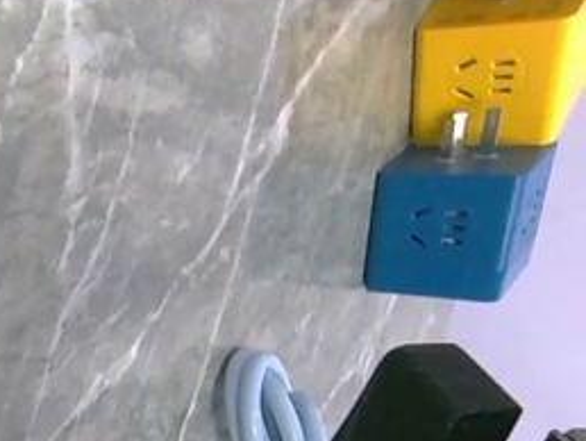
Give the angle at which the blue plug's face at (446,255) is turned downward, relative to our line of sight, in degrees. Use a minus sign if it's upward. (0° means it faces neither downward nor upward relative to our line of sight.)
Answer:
17
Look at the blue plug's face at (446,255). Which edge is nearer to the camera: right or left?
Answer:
Right
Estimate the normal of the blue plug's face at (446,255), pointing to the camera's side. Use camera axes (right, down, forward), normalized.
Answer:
x=-0.37, y=0.25, z=-0.90
